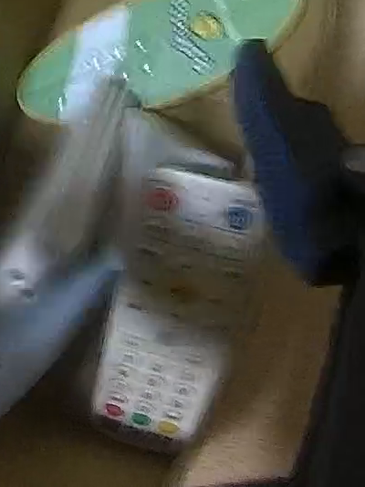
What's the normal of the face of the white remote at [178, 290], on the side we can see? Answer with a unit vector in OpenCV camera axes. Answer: [-0.32, 0.49, -0.81]
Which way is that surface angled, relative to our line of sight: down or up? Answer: down
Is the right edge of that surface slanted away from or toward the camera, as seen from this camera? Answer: toward
